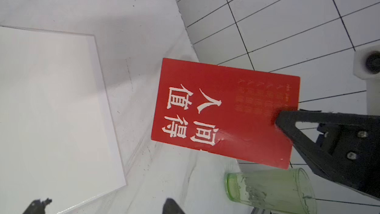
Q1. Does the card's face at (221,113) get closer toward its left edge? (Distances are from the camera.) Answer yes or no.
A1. Yes

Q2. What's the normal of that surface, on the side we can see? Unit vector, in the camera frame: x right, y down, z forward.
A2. (0.27, -0.05, -0.96)

